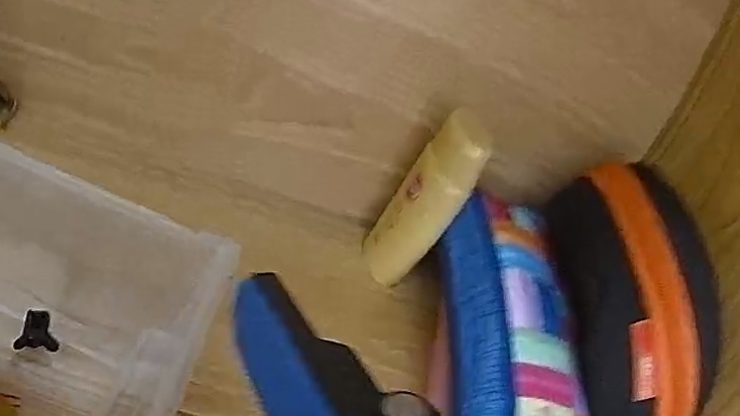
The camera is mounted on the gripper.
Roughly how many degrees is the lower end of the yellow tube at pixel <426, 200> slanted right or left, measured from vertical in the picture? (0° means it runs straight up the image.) Left by 34°.
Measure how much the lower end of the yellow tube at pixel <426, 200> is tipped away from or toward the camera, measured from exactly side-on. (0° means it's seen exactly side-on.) Away from the camera by 30°.
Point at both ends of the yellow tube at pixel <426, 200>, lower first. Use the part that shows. <371, 279> and <477, 119>
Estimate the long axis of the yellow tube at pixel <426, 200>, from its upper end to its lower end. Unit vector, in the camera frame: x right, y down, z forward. x=-0.47, y=0.70, z=0.54
